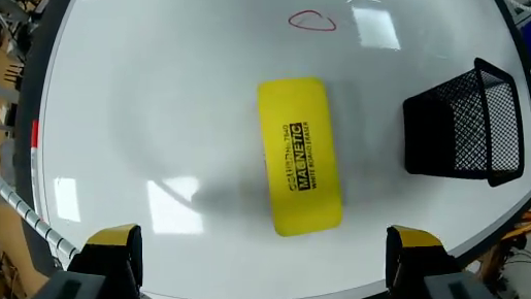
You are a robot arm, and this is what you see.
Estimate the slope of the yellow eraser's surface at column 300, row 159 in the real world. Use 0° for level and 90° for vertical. 1 degree.
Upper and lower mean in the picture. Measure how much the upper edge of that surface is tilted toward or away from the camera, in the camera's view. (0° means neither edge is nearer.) Away from the camera by 1 degree.
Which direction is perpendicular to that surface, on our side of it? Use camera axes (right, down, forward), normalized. x=-0.01, y=-0.06, z=-1.00
